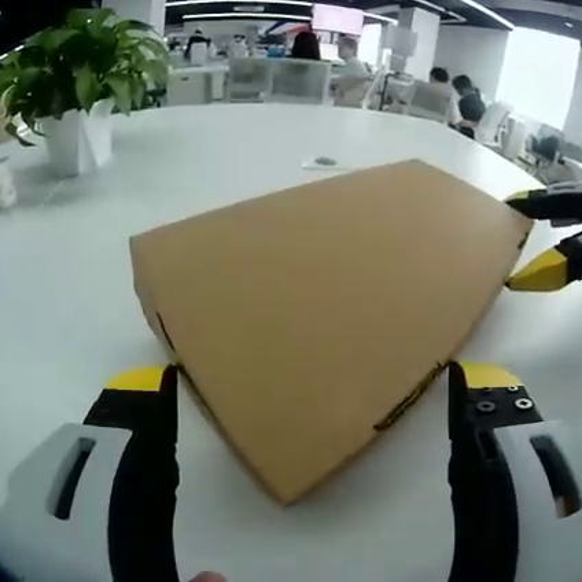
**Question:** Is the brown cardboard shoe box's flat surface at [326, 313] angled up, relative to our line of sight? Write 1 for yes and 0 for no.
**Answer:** 1

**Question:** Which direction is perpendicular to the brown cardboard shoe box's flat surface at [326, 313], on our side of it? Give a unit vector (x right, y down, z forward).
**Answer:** [0.06, -0.68, -0.73]

